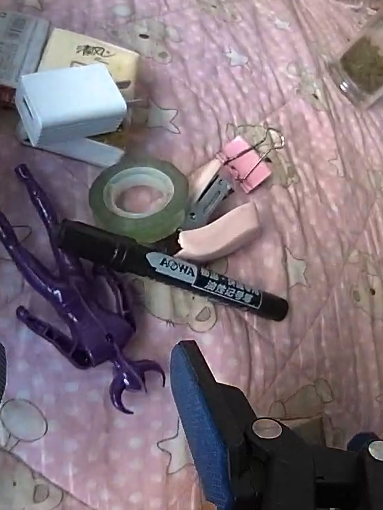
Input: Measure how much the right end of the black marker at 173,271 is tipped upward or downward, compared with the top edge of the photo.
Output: Down by 20 degrees.
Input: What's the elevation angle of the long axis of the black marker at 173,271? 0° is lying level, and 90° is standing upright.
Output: 3 degrees.
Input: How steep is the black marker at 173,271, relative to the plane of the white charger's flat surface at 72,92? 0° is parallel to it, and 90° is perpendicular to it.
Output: 5 degrees.
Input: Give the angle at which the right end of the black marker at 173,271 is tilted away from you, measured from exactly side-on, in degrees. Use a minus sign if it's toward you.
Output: 29
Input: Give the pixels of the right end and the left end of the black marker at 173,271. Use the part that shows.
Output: 287,312 and 58,230
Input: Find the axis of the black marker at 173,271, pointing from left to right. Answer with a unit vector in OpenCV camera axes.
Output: (0.82, 0.31, 0.47)
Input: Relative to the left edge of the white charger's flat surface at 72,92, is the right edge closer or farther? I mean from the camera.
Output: Farther.
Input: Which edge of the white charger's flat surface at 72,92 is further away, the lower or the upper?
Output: Upper.
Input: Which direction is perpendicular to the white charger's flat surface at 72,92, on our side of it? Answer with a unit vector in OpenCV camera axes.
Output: (0.47, -0.24, -0.85)
